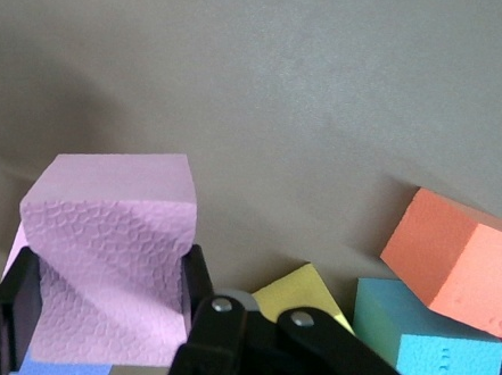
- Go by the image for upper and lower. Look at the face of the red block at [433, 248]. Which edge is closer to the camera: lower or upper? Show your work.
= Normal (right, down, forward): (-0.88, -0.37, -0.29)
Result: The lower edge
